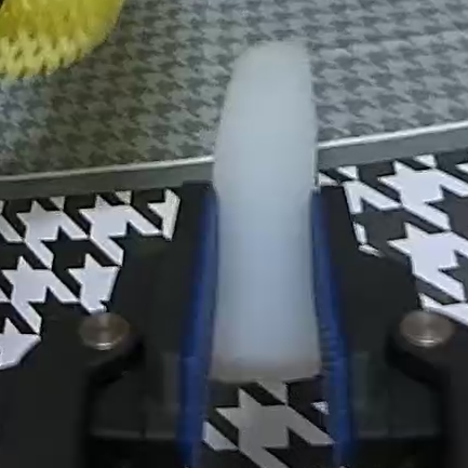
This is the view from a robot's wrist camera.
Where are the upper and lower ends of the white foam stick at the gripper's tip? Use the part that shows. <272, 42> and <259, 382>
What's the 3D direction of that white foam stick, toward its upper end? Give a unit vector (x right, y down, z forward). [0.06, -0.88, 0.47]
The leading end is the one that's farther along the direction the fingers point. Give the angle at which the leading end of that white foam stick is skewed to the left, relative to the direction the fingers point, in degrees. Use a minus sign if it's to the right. -2
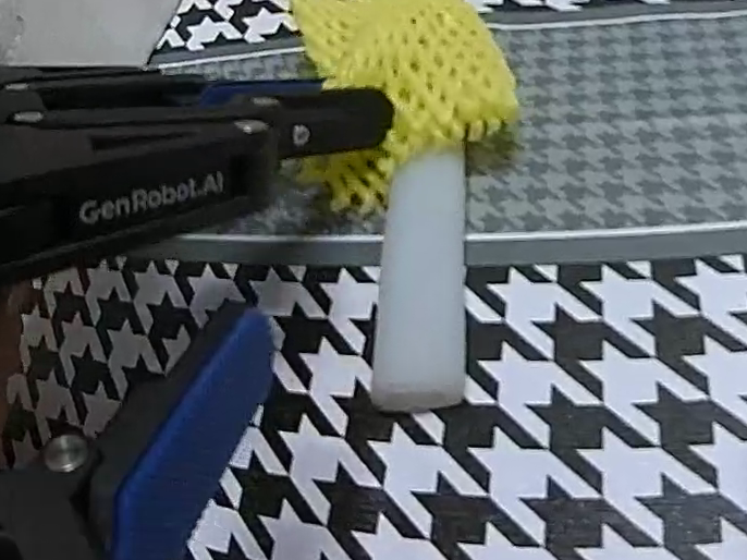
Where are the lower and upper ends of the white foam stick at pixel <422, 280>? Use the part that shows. <416, 413> and <430, 147>
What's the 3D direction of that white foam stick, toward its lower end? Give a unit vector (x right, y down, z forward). [-0.10, 0.82, -0.56]
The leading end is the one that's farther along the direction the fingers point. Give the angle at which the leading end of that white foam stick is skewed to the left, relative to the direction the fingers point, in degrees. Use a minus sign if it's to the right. 5
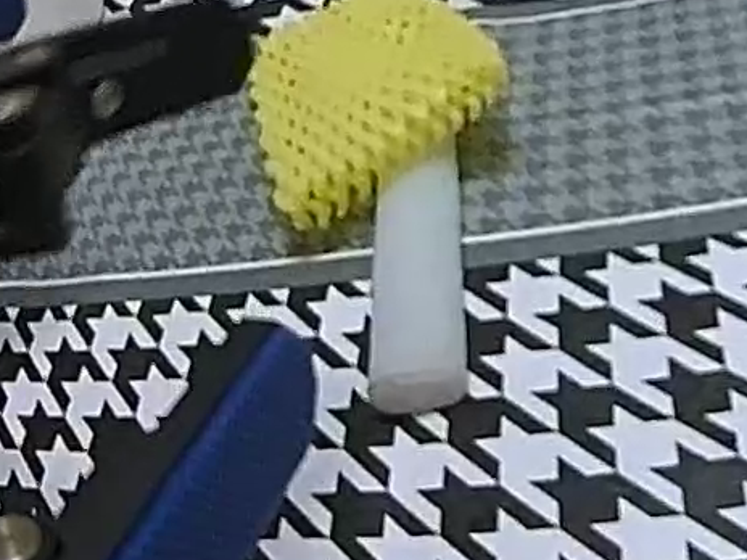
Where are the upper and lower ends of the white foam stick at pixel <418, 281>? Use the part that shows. <418, 149> and <422, 413>
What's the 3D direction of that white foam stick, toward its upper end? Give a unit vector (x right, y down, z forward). [0.04, -0.73, 0.68]
